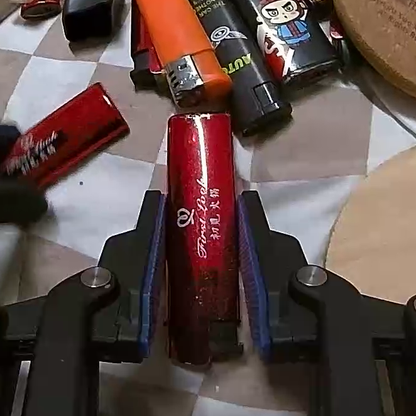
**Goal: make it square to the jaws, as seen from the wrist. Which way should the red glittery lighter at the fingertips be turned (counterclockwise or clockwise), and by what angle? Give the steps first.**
Ends: upper column 199, row 113; lower column 201, row 364
Axis, lower to upper (right, down, forward): x=-0.01, y=-0.99, z=0.13
Fingers: x=-0.02, y=-0.50, z=0.86
Result: turn it clockwise by 1 deg

